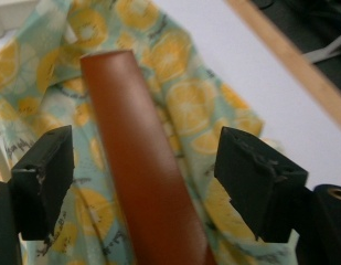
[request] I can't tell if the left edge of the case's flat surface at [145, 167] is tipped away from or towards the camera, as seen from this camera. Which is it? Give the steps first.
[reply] Normal (right, down, forward): x=0.28, y=-0.43, z=-0.86
Result: towards the camera
